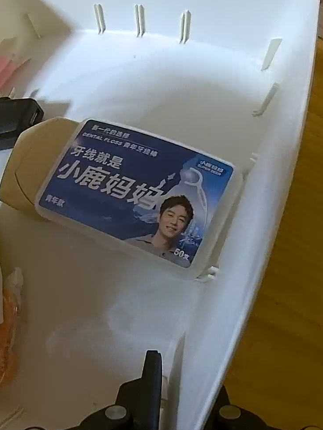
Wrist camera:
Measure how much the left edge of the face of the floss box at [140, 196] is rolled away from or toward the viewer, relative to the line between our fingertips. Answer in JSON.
{"direction": "away", "degrees": 2}

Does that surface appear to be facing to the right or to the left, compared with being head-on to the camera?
Left

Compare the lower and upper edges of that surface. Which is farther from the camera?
Upper

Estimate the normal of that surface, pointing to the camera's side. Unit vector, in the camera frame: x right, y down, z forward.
x=-0.07, y=-0.29, z=-0.96

